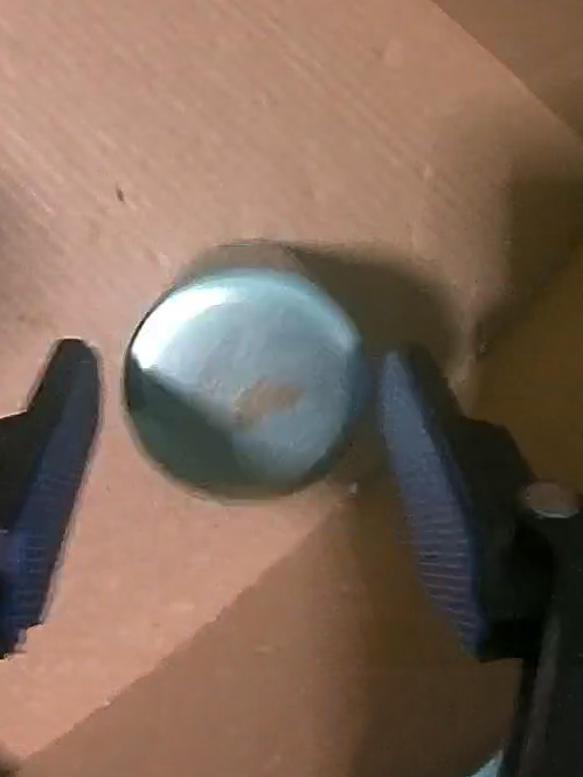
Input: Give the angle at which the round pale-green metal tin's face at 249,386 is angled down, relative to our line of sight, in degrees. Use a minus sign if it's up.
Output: 13
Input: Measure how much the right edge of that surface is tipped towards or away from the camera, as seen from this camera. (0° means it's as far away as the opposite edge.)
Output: 1 degree away
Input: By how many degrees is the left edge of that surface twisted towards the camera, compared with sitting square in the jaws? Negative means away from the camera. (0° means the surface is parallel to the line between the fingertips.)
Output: 0
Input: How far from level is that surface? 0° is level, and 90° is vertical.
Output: 1 degree
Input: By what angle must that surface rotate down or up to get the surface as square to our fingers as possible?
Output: Turn it 19 degrees down
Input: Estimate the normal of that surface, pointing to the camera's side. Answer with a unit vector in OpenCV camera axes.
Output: (0.07, 0.22, -0.97)
